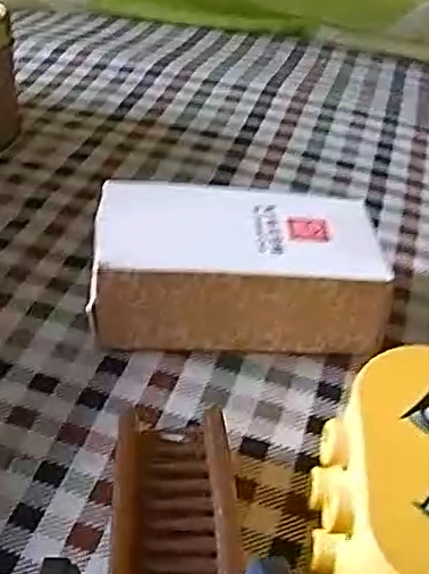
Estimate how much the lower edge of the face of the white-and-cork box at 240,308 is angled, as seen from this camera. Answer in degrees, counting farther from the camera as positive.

34

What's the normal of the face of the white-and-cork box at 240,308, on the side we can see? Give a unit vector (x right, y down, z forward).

(0.05, 0.53, -0.84)

